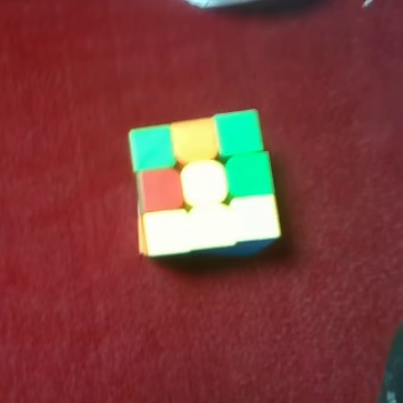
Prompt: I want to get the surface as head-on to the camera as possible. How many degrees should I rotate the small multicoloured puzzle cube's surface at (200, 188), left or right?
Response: turn it left by 6°

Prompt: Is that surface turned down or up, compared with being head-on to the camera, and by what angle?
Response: up by 9°

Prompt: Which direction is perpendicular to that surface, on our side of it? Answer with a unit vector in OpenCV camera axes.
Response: [0.10, -0.13, -0.99]

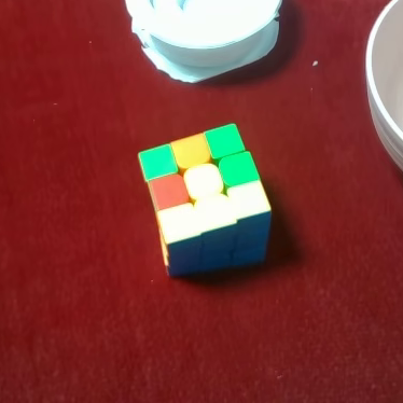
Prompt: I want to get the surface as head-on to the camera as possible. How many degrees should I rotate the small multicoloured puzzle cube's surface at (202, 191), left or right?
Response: turn it right by 3°

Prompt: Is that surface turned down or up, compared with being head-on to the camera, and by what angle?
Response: up by 26°

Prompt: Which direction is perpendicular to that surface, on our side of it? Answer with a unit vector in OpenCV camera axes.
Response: [-0.05, -0.43, -0.90]

